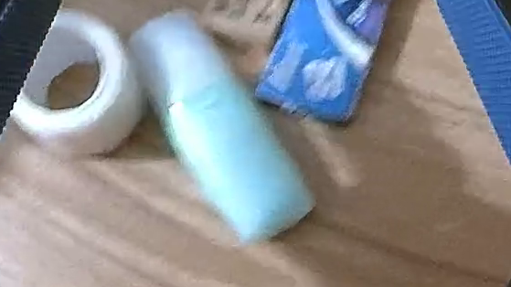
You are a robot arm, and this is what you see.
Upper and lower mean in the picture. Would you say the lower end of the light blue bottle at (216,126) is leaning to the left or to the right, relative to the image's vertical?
right
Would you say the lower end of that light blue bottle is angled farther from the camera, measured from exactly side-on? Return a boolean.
false
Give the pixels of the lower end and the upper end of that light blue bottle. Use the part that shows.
(286,228) and (152,20)
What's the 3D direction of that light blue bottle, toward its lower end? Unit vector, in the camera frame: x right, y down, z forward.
[0.53, 0.83, -0.20]
